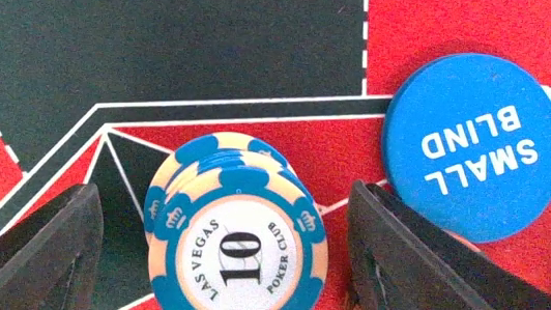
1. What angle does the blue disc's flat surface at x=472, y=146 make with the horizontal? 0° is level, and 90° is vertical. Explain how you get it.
Normal (right, down, forward): x=0.17, y=0.15, z=-0.97
Up: x=0.21, y=0.16, z=-0.97
Result: 2°.
